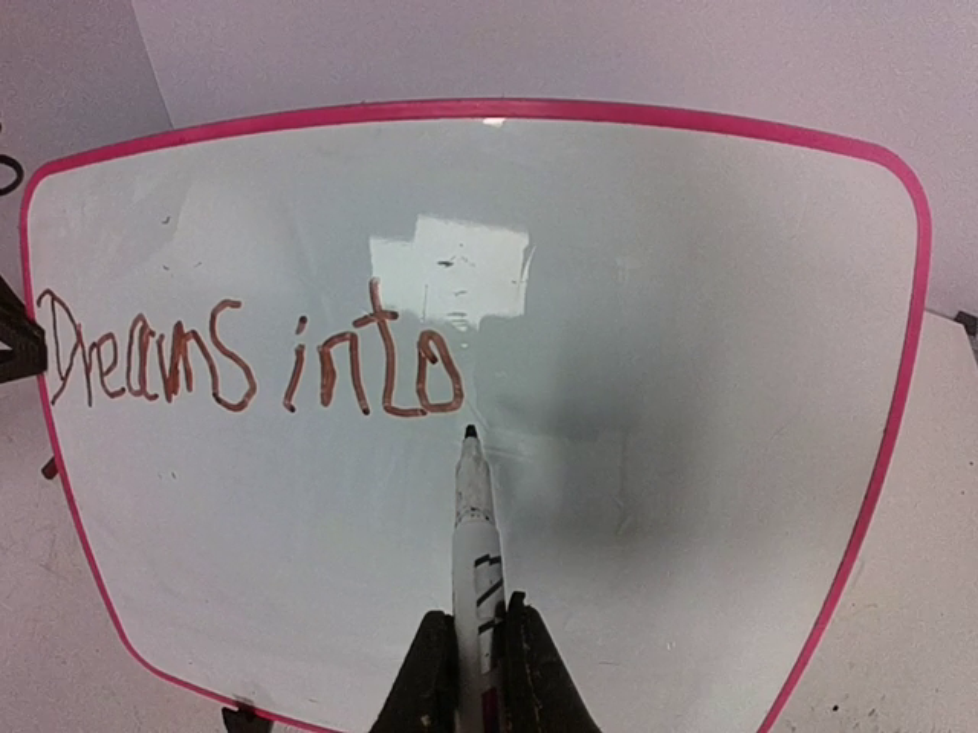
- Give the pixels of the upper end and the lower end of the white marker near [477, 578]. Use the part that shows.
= [472, 425] and [482, 732]
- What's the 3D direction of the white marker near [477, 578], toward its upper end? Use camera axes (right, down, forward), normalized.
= [-0.04, -0.48, 0.88]
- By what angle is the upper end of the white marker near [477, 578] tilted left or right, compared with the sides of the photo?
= 2 degrees left.
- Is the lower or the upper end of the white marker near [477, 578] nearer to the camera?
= Lower.
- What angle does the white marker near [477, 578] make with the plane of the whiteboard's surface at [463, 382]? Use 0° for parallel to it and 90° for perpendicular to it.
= 72 degrees.
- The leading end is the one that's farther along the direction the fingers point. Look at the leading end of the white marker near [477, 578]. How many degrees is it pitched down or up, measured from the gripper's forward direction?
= 2 degrees up.
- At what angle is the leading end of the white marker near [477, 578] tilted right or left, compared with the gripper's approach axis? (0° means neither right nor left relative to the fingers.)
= 1 degree left.
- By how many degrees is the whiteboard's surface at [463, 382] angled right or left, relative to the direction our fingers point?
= 8 degrees left.
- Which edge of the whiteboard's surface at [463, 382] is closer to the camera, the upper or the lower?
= Upper.
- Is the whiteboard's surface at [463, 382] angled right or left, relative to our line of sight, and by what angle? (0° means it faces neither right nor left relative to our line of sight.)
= 10 degrees left.
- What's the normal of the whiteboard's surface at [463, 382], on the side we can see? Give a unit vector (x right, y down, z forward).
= [-0.12, 0.23, -0.97]
